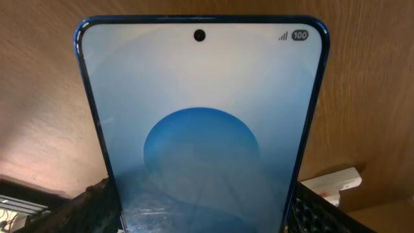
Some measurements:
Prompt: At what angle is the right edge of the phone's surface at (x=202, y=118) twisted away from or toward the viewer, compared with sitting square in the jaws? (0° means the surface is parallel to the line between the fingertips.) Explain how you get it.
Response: Normal (right, down, forward): [-0.02, 0.43, -0.90]
Line between the fingertips: [1.00, 0.01, 0.00]
Result: 1° toward

